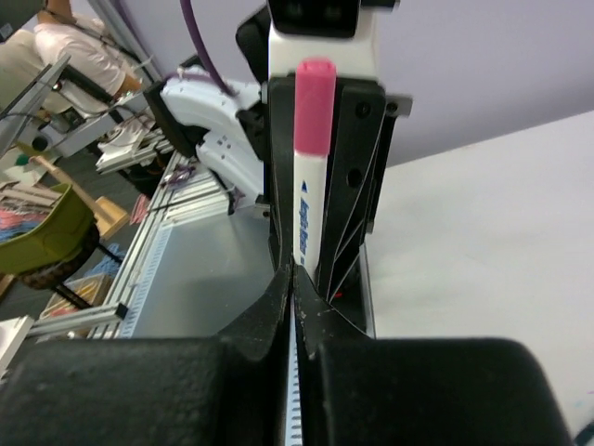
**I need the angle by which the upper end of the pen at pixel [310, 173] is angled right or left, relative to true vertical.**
right by 23 degrees

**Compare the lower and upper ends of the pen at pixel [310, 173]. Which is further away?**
lower

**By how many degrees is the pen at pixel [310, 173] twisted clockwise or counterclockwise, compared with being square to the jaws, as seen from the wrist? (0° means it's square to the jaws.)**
clockwise by 1 degree

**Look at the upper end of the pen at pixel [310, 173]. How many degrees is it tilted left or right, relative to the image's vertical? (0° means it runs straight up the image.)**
right by 3 degrees

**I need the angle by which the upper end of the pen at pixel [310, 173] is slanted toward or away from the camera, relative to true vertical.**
toward by 5 degrees

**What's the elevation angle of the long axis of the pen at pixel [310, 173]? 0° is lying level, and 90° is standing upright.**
67 degrees

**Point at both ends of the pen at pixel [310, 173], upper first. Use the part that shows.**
[316, 58] and [304, 279]

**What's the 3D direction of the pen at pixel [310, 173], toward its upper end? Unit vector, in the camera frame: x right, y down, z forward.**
[0.02, -0.73, -0.69]

